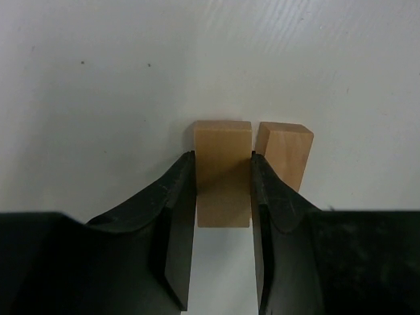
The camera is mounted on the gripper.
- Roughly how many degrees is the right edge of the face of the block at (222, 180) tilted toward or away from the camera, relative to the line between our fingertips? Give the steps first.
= Normal (right, down, forward): [0.05, 0.45, -0.89]
Line between the fingertips: [1.00, 0.00, -0.09]
Result: 7° away
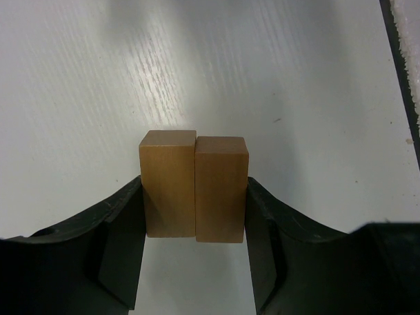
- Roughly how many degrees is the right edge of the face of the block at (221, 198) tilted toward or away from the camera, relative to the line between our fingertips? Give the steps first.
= Normal (right, down, forward): [0.01, 0.40, -0.92]
Line between the fingertips: [1.00, -0.01, 0.01]
Result: 0°
